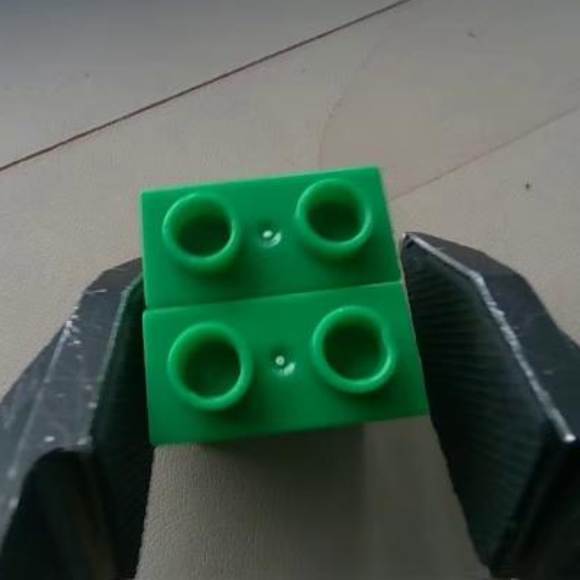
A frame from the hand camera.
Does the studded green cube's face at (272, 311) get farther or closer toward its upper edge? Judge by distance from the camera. farther
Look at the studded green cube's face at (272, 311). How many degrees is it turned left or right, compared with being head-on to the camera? 3° right
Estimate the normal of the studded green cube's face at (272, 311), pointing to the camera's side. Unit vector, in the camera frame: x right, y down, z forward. (0.07, -0.33, -0.94)
